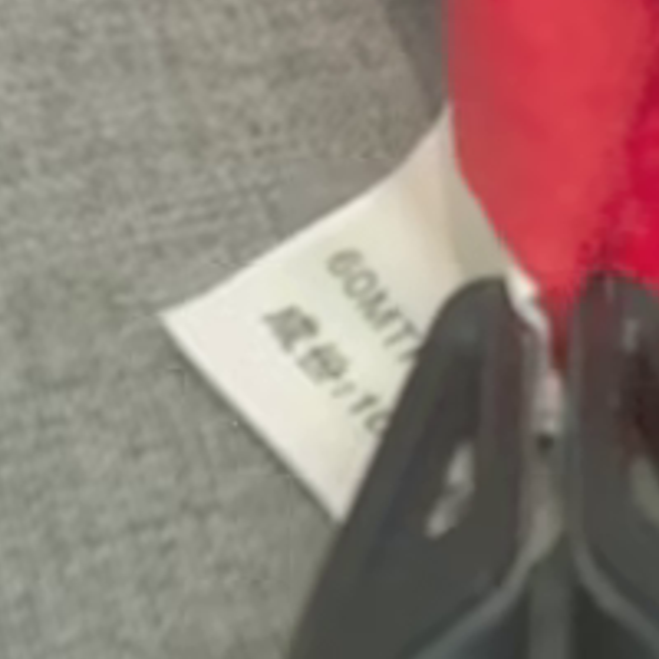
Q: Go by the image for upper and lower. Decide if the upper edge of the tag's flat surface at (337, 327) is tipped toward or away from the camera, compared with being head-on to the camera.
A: Away.
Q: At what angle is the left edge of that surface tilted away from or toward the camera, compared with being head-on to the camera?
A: 5° toward.
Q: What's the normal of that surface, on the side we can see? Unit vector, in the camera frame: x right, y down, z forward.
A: x=0.07, y=-0.52, z=-0.85
